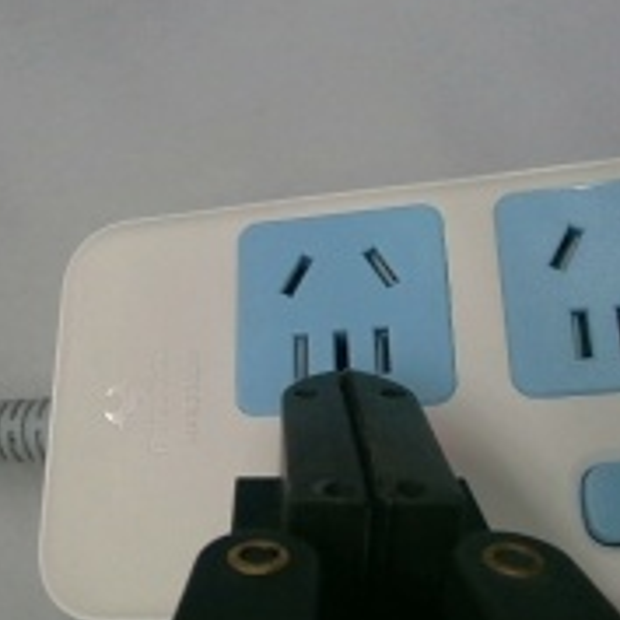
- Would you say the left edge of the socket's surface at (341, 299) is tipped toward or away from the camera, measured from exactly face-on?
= away
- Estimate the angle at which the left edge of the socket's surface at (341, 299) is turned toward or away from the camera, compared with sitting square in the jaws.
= 14° away
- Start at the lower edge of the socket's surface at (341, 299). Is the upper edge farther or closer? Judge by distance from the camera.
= farther
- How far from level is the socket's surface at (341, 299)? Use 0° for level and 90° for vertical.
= 1°
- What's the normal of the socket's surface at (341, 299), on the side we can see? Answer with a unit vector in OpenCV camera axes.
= x=-0.18, y=-0.39, z=-0.90
